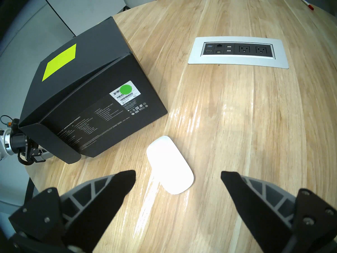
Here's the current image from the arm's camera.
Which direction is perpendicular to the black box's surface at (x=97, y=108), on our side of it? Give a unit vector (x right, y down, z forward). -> x=0.45, y=0.71, z=-0.54
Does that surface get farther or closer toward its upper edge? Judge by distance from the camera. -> Closer.
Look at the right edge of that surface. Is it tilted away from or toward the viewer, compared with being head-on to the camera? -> Away.
